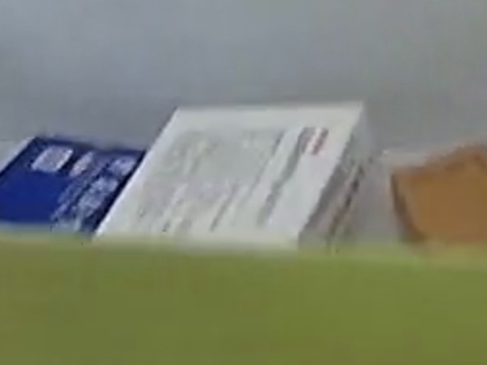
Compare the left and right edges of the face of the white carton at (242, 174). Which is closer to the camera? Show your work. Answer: Normal (right, down, forward): (-0.35, -0.74, -0.58)
Result: Right
